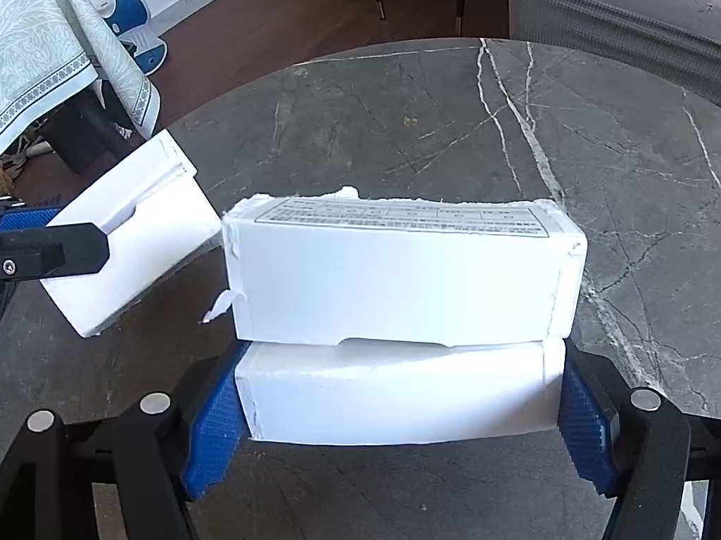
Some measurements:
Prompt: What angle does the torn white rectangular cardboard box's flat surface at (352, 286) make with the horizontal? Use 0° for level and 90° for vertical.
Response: 51°

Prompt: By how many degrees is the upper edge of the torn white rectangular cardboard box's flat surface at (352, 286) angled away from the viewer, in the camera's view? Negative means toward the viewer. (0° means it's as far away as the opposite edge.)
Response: -23

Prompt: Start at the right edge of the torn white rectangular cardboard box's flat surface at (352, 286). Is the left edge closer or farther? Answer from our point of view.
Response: Farther

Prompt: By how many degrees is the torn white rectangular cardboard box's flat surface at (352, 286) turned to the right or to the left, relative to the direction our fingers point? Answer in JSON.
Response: {"direction": "left", "degrees": 5}

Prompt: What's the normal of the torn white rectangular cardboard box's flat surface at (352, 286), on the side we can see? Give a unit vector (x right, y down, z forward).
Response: [-0.17, 0.35, -0.92]

